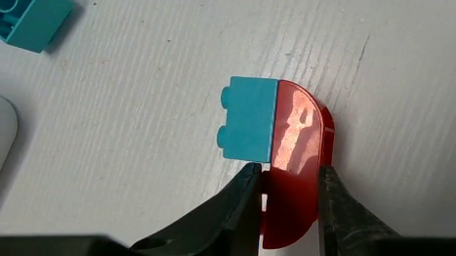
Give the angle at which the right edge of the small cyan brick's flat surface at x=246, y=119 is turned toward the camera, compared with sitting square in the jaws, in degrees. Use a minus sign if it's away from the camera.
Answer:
12
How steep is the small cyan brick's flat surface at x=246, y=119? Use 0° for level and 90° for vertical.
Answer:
5 degrees
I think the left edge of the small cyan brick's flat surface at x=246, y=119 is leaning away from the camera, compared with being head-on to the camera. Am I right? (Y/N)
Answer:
Y
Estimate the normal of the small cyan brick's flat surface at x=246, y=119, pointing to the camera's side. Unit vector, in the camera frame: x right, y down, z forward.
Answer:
x=-0.41, y=0.00, z=-0.91
